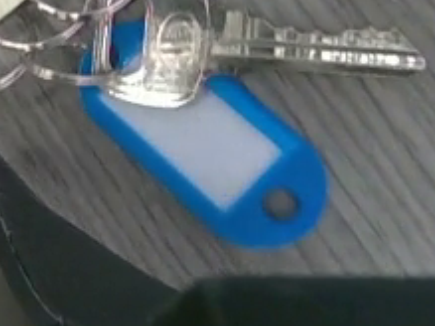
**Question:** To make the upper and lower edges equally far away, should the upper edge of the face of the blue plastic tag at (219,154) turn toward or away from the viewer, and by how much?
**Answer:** turn it away from the viewer by 8°

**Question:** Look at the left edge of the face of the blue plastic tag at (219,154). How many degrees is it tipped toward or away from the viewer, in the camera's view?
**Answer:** away by 5°

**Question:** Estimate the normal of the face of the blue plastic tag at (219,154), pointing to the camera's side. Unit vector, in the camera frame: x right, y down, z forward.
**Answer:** (-0.10, 0.15, -0.98)

